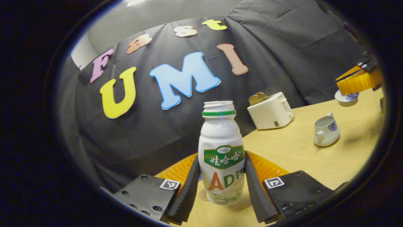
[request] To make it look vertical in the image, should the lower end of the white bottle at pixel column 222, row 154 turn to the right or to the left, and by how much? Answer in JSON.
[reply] {"turn": "left", "degrees": 4}
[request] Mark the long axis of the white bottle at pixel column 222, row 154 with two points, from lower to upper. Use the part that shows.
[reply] column 225, row 205 and column 218, row 101
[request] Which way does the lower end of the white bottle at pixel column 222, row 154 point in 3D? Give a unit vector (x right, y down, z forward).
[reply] x=0.03, y=1.00, z=-0.08
